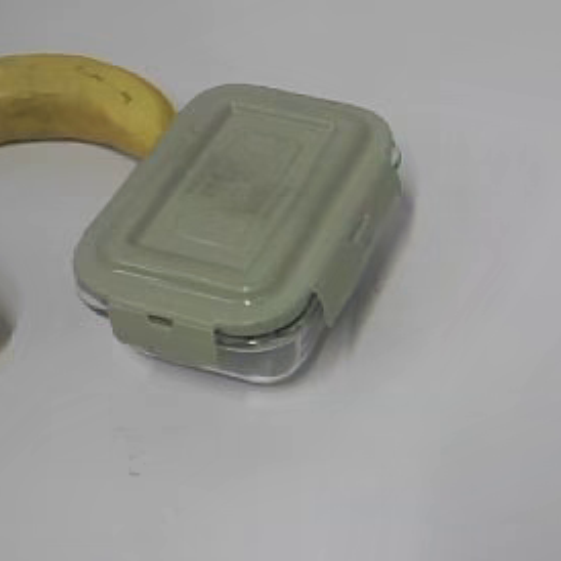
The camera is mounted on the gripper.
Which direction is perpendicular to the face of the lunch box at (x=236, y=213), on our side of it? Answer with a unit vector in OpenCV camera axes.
x=-0.13, y=-0.69, z=-0.71
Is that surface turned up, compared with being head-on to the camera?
yes
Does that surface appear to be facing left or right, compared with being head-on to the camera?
left
